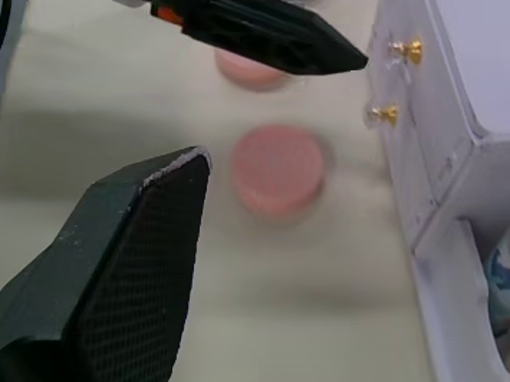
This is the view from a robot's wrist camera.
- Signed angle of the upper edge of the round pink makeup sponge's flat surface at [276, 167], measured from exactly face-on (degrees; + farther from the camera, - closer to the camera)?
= 33
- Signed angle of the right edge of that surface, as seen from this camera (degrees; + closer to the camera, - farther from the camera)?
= -4
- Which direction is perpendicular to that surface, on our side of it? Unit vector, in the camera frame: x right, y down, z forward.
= [0.02, -0.51, -0.86]
